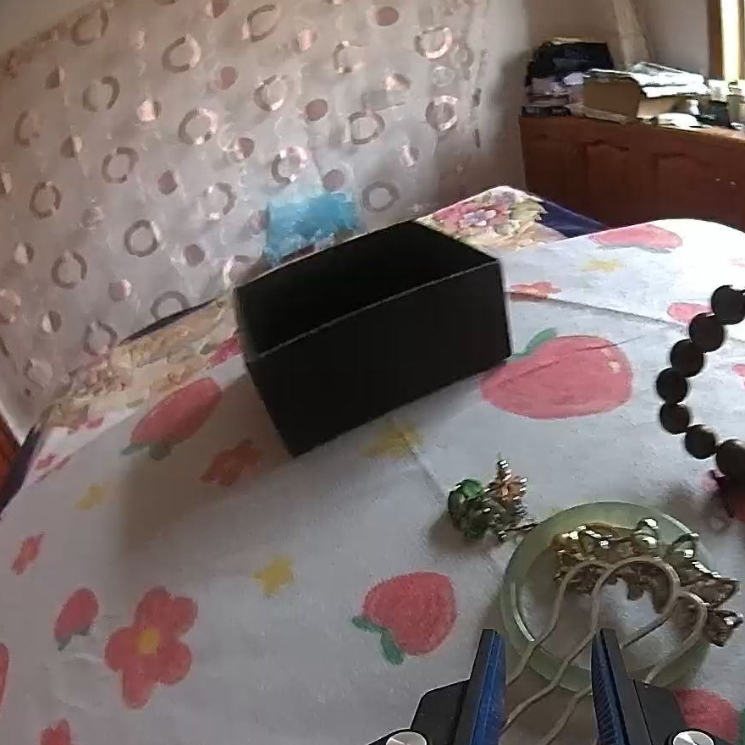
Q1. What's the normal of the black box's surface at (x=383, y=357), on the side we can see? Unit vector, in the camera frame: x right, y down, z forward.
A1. (0.31, 0.41, -0.86)

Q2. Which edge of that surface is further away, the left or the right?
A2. right

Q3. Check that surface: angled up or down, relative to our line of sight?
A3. down

